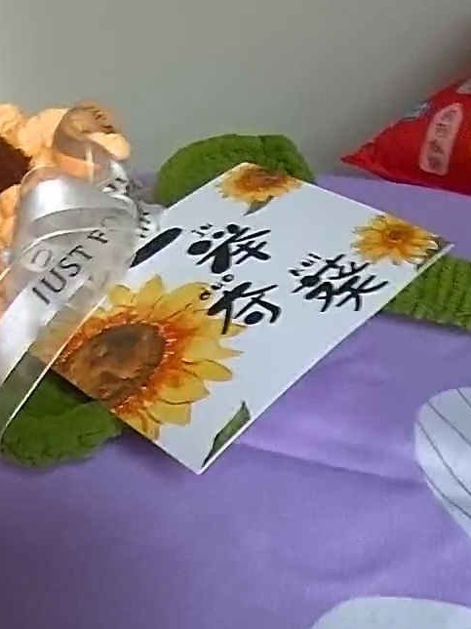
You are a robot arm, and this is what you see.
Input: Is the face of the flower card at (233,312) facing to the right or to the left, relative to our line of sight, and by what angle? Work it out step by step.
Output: Normal (right, down, forward): [-0.13, -0.70, -0.71]
Result: To the left by 11°
